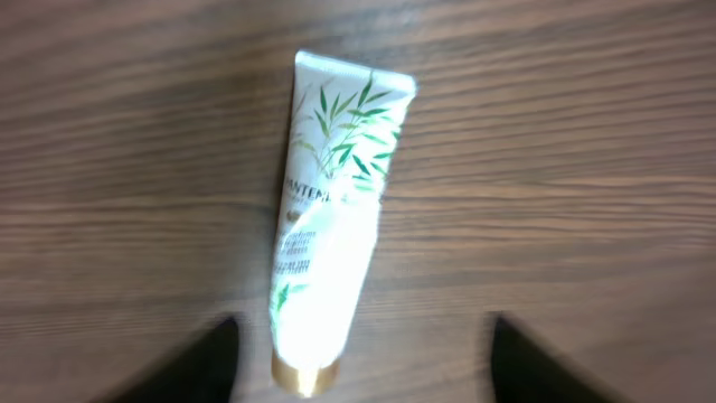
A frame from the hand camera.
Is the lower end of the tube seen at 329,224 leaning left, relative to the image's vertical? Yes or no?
yes
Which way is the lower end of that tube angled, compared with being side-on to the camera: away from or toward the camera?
away
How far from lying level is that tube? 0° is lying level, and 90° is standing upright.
1°
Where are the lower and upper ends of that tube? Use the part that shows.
301,396 and 355,61
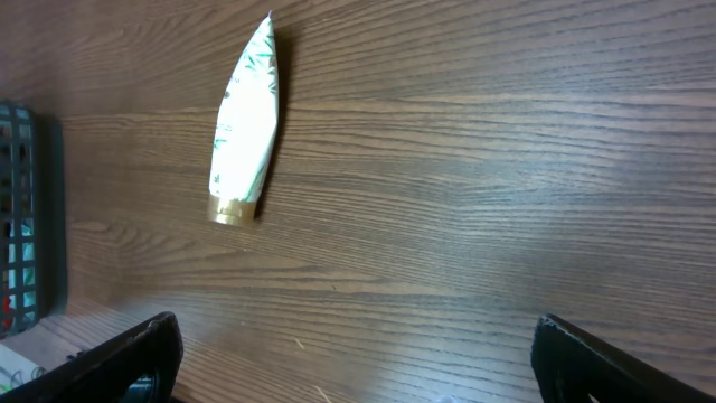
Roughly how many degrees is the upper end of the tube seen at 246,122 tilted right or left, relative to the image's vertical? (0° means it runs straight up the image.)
right by 11°
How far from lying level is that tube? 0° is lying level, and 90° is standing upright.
0°
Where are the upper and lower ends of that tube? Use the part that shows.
267,12 and 227,224
